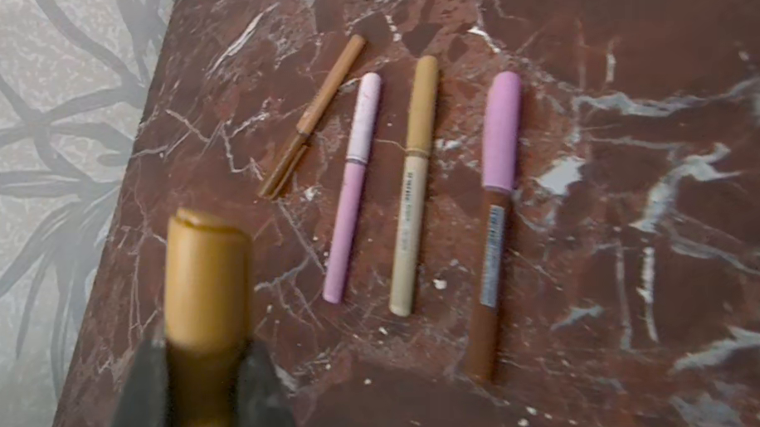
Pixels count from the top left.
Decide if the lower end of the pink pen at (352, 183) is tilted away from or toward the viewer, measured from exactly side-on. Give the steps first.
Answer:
Ends: lower (330, 302); upper (373, 72)
Axis, upper to lower (right, down, forward): (-0.21, 0.97, -0.15)
Result: Toward
